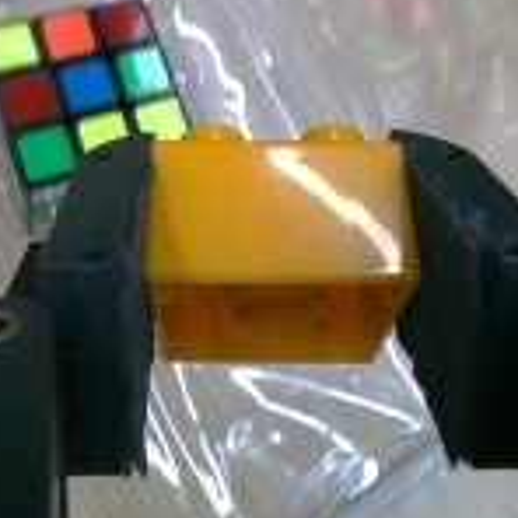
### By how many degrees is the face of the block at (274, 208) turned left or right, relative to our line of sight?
Right by 4°

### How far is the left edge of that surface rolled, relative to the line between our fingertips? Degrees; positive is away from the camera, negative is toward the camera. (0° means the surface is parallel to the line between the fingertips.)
1

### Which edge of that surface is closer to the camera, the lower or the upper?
The lower edge

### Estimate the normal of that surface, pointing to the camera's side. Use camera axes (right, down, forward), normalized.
x=0.04, y=-0.42, z=-0.91

